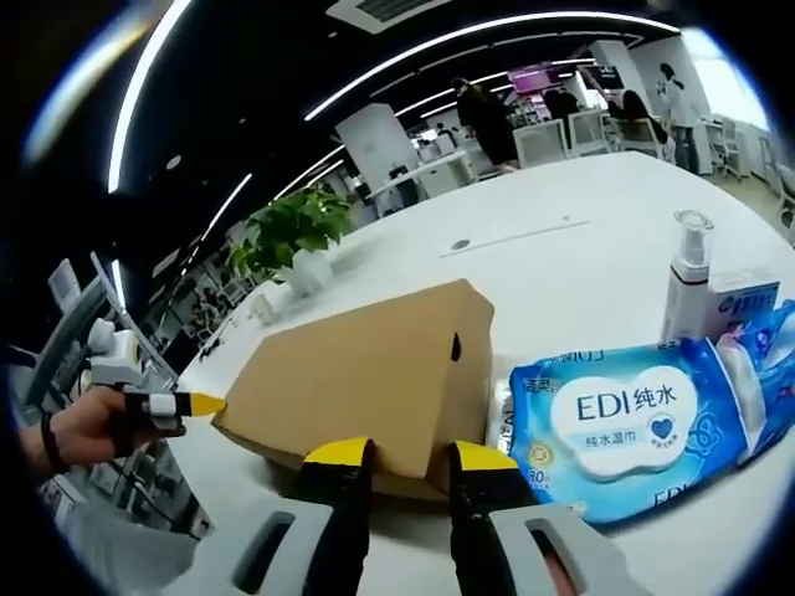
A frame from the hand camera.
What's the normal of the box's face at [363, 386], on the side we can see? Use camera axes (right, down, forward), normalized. x=-0.49, y=-0.73, z=-0.48
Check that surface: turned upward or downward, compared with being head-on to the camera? Upward.
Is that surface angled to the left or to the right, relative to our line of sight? To the left.
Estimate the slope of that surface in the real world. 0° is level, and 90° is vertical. 4 degrees.
